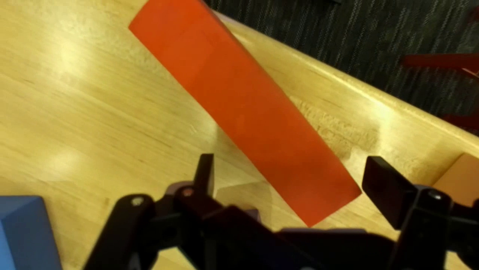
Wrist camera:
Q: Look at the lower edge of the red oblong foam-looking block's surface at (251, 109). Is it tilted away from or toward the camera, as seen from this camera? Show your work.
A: Normal (right, down, forward): [-0.13, 0.26, -0.96]
Result: away from the camera
